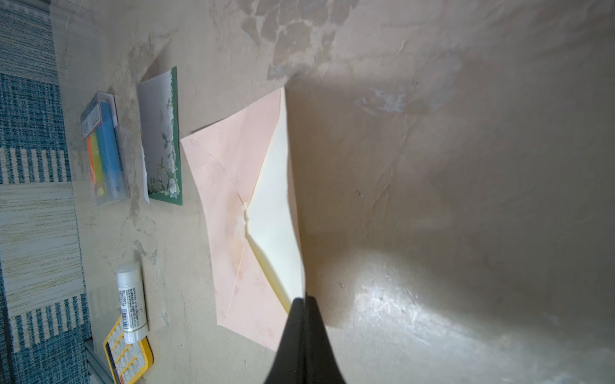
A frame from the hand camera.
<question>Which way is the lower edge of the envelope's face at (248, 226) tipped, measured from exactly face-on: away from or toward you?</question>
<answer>Away</answer>
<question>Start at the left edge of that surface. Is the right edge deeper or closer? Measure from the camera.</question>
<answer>Closer</answer>
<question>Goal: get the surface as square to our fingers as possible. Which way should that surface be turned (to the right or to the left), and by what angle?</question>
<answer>Turn it right by 35 deg</answer>
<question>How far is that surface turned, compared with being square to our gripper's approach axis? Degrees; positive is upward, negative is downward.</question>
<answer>21</answer>
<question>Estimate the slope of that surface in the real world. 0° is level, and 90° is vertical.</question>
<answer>0 deg</answer>
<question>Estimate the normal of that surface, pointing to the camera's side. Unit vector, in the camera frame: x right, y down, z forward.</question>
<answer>[-0.53, 0.10, -0.84]</answer>
